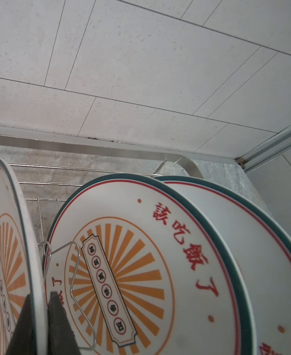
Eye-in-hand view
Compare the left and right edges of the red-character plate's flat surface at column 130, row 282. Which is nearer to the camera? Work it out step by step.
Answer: Normal (right, down, forward): (-0.49, -0.23, -0.84)
Result: the right edge
